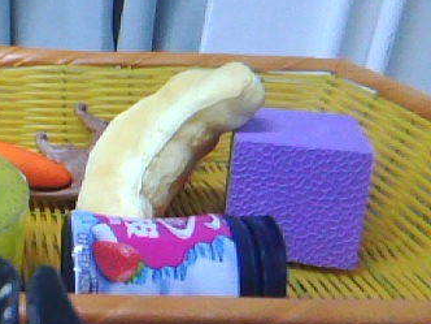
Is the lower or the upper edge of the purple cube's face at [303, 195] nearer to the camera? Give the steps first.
Normal (right, down, forward): [-0.03, 0.32, -0.95]
Result: The upper edge
